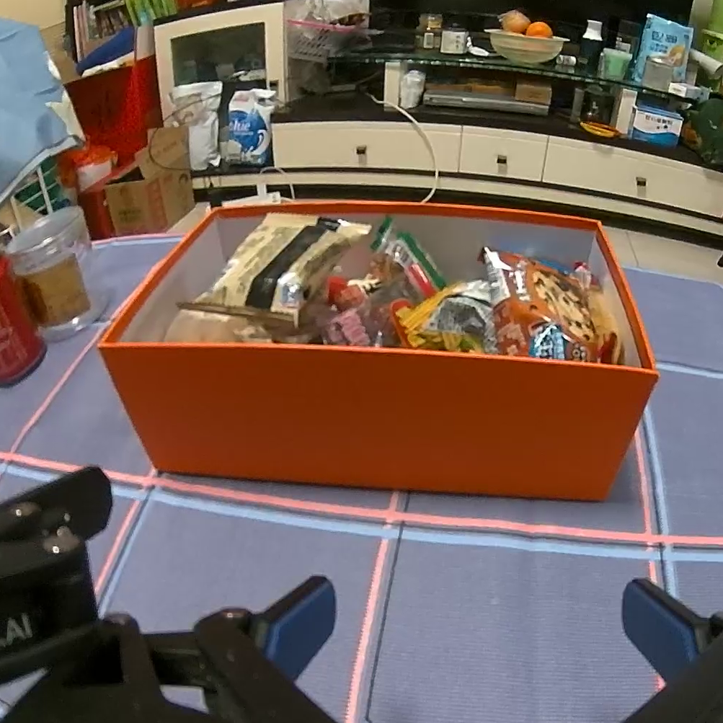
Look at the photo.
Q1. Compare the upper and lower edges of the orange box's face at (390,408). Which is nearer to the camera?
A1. upper

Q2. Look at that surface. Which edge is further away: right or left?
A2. left

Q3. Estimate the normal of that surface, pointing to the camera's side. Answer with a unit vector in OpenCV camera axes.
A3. [-0.16, 0.64, -0.75]

